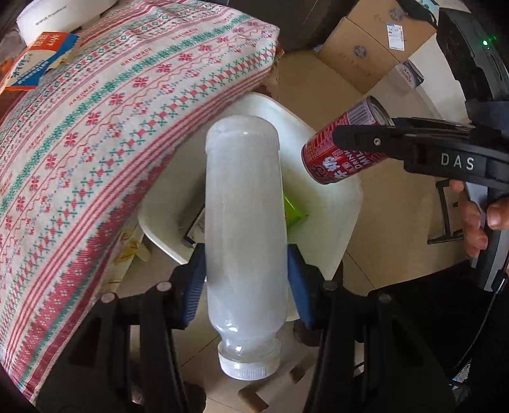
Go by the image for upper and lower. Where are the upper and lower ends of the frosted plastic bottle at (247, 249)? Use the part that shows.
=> (244, 115) and (249, 380)
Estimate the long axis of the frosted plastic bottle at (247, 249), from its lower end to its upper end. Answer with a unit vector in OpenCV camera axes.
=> (-0.03, -0.98, 0.21)
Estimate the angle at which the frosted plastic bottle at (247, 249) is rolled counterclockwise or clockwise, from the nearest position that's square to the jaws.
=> 1 degree counterclockwise
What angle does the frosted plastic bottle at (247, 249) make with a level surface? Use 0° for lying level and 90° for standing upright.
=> 1 degree
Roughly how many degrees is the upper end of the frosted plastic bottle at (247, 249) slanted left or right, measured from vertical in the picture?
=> 1 degree left
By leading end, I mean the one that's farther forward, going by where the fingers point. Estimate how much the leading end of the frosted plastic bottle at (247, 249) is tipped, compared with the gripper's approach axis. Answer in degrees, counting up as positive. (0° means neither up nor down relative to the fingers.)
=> 61
